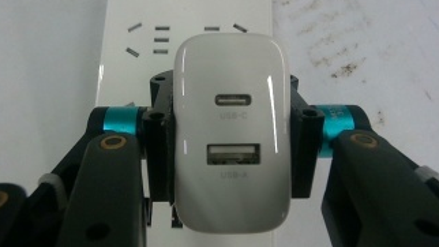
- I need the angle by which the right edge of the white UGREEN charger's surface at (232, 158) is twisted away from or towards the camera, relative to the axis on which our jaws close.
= Towards by 3 deg
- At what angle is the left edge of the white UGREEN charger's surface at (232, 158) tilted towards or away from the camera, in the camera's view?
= Towards by 4 deg
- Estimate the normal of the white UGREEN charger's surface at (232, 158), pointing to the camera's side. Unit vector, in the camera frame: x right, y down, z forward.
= (0.03, -0.05, -1.00)
